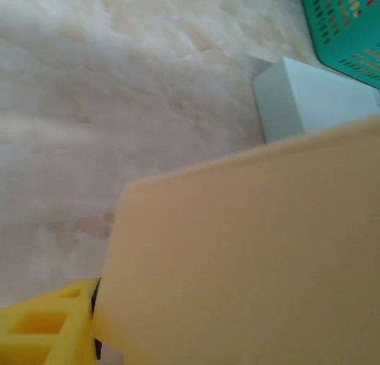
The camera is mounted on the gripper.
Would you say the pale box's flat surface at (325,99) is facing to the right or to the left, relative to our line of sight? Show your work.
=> Normal (right, down, forward): (0.58, -0.29, -0.76)
Result: right
